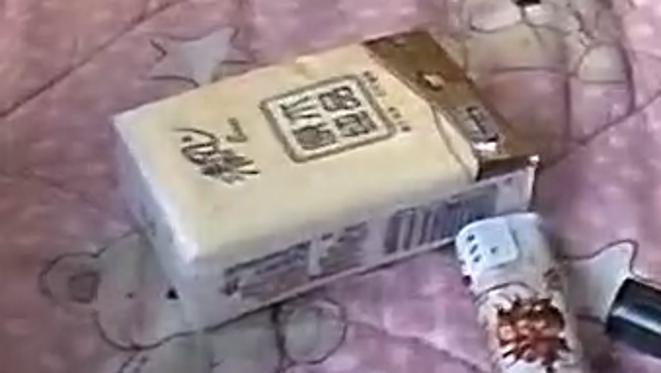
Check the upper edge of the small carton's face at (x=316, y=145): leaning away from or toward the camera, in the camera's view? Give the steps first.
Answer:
Normal (right, down, forward): x=0.00, y=-0.72, z=-0.70
Result: away from the camera
